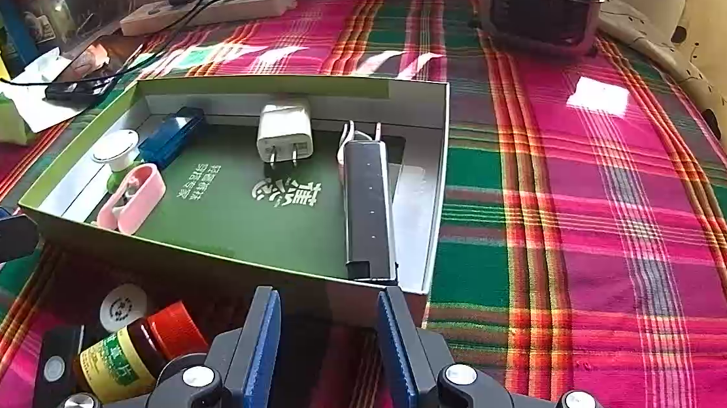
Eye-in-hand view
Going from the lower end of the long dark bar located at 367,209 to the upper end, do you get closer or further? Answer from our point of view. further
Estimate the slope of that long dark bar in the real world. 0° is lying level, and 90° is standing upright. 15°
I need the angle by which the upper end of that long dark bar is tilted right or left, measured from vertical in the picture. left by 4°
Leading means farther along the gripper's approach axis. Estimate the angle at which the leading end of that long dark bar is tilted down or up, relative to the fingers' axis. up by 45°
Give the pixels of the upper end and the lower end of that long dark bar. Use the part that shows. 362,131 and 372,286
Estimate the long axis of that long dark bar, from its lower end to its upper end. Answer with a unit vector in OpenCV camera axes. [-0.05, -0.88, 0.48]
